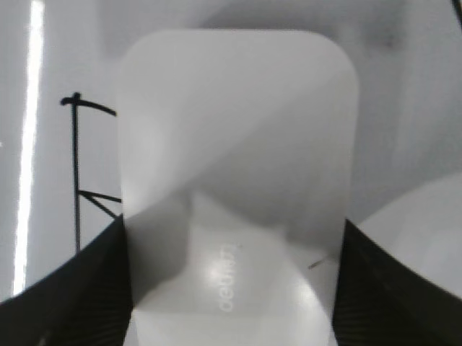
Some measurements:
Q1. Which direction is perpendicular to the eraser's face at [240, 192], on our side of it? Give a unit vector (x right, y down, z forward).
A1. [-0.09, 0.27, -0.96]

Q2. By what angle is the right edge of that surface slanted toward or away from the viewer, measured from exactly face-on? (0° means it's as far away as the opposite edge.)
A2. 4 degrees toward

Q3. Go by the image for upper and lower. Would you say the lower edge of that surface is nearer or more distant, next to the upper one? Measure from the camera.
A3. more distant

